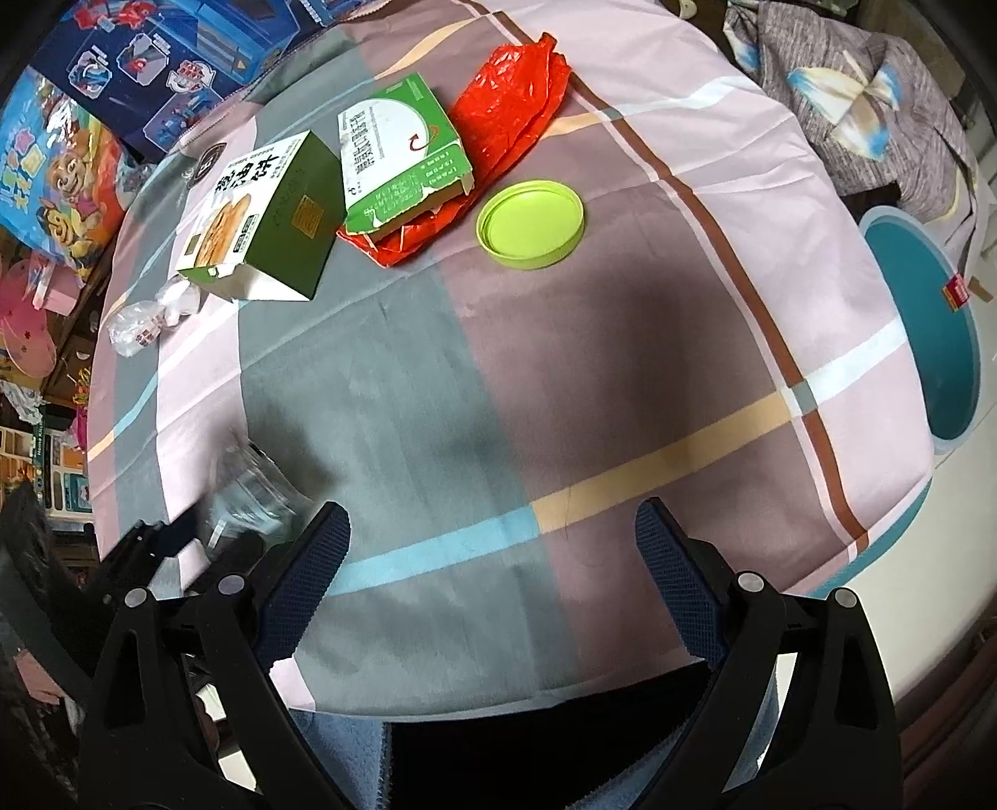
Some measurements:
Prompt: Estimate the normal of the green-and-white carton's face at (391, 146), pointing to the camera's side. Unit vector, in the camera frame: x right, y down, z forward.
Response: [-0.32, -0.21, -0.92]

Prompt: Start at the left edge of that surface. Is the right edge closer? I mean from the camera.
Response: Yes

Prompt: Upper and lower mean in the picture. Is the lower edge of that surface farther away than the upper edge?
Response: No

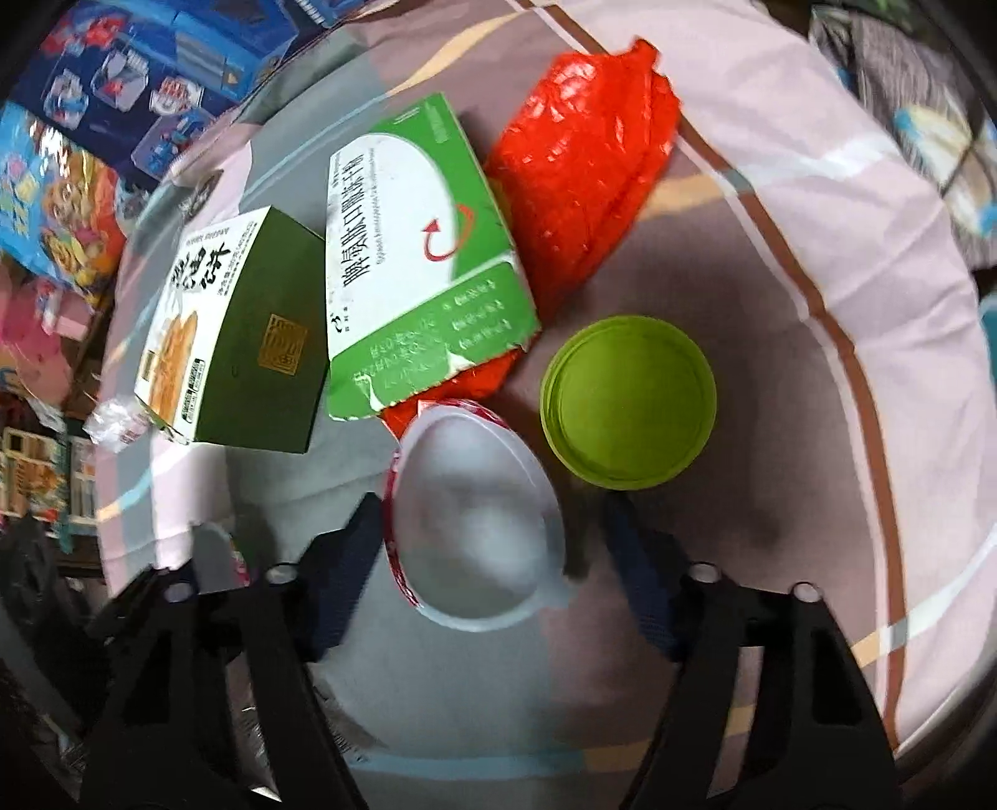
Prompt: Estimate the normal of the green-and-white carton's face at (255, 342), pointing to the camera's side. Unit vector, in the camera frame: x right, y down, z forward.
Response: [0.90, 0.21, -0.39]

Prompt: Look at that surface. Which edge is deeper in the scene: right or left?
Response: Right

